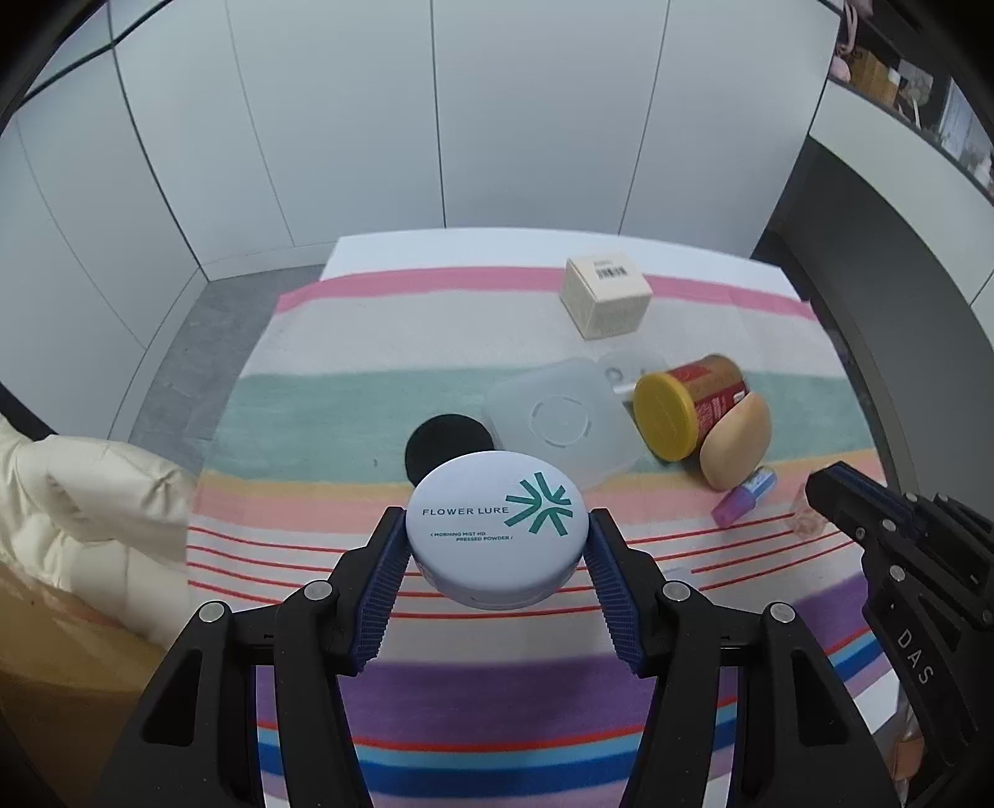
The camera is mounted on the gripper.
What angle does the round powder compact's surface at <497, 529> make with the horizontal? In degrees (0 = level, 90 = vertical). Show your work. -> Normal (right, down, forward): x=0.02, y=-0.70, z=-0.71
Up: x=0.03, y=-0.52, z=-0.85
Result: 13 deg
